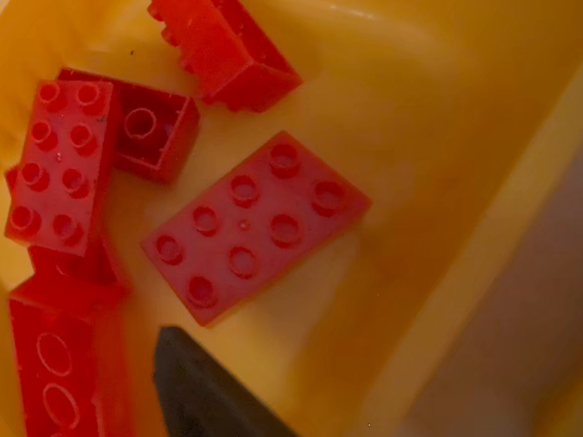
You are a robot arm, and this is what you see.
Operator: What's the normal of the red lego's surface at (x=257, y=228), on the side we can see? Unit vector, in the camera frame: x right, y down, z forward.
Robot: (0.03, -0.23, -0.97)
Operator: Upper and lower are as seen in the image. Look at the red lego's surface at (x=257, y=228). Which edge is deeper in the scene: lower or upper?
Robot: upper
